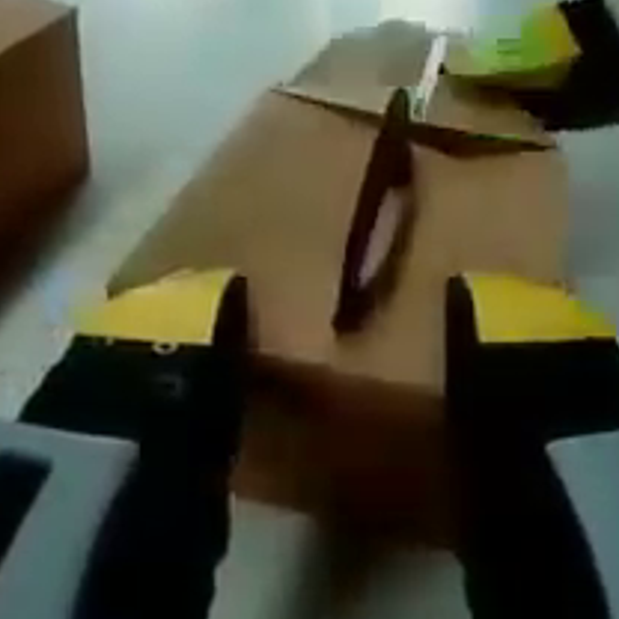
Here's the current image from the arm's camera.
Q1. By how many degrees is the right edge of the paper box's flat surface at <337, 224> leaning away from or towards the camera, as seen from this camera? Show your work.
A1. Normal (right, down, forward): x=0.05, y=-0.65, z=-0.76
Result: away by 6°

